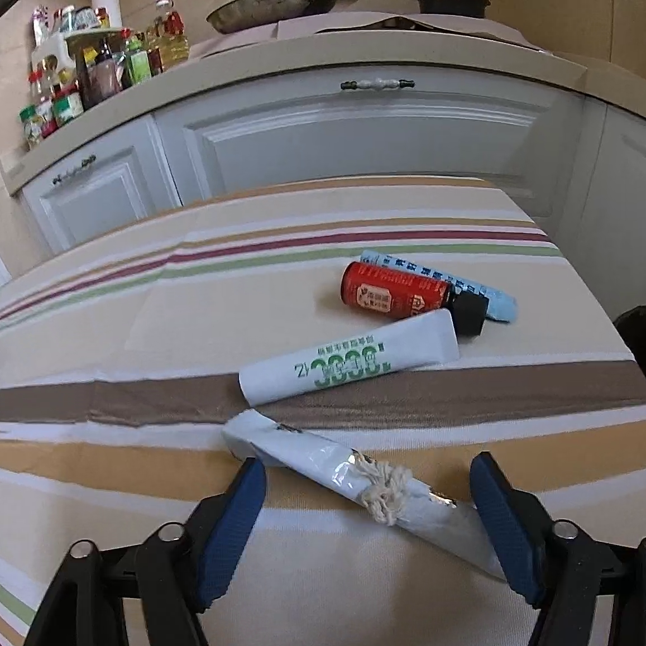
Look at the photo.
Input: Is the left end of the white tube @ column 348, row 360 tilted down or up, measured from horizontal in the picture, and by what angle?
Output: Down by 15°.
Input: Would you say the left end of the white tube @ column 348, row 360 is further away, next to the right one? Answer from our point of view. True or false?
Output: False.
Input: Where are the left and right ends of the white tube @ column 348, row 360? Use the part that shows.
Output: column 241, row 389 and column 455, row 332
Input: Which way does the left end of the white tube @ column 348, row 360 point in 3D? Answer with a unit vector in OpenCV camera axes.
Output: (-0.97, 0.24, -0.10)
